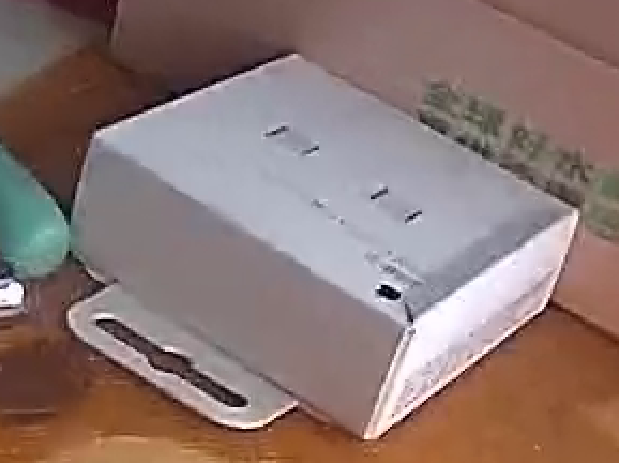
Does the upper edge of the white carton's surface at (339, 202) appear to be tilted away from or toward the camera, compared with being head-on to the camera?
away from the camera
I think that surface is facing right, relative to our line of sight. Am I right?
yes
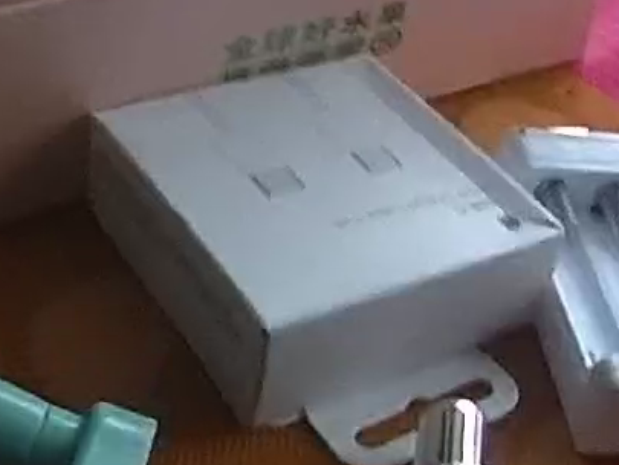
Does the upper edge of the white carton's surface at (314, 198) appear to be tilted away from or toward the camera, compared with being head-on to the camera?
away from the camera
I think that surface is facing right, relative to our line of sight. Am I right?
yes
